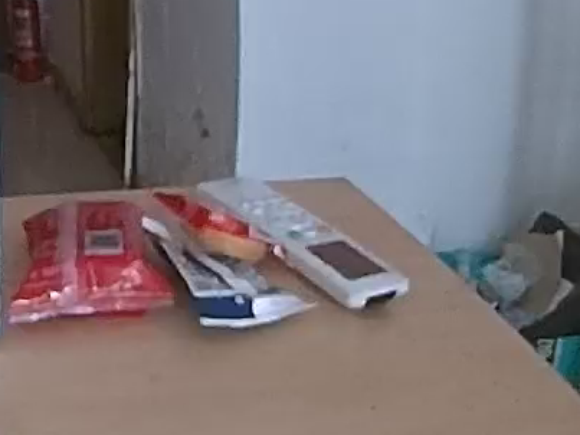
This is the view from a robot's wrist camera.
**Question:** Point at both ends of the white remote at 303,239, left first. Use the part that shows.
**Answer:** 208,172 and 396,309

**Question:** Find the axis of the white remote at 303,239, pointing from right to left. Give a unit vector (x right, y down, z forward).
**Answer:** [-0.57, -0.37, 0.73]

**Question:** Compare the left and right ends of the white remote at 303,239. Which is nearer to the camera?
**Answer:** The right end

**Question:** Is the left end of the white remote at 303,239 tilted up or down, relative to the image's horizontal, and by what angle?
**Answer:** Up by 36°

